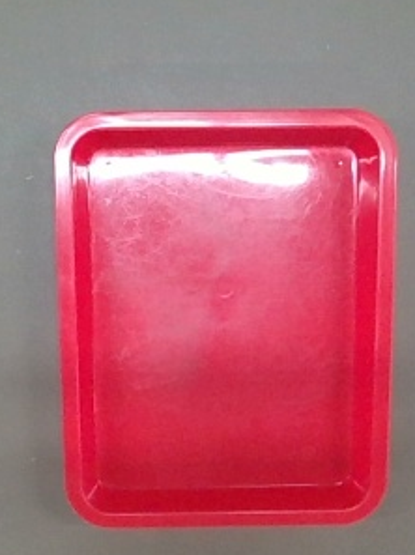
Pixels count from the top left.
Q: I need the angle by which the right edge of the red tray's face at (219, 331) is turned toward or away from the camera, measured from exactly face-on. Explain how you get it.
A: Normal (right, down, forward): [0.04, 0.06, -1.00]
Result: away by 3°
